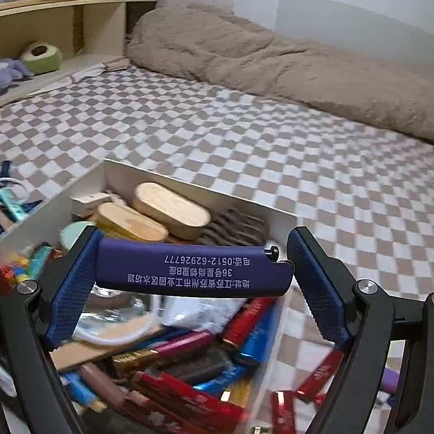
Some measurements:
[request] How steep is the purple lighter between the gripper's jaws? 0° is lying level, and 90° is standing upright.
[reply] 1°.
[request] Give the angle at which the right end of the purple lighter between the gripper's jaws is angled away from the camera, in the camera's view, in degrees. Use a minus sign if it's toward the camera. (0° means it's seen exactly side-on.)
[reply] 0
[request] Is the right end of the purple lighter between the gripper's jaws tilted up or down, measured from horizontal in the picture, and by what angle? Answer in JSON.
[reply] {"direction": "down", "degrees": 3}
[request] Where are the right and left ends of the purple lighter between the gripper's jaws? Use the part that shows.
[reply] <292, 273> and <96, 262>
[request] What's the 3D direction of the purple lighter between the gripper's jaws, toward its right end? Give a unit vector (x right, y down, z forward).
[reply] [1.00, 0.05, 0.07]
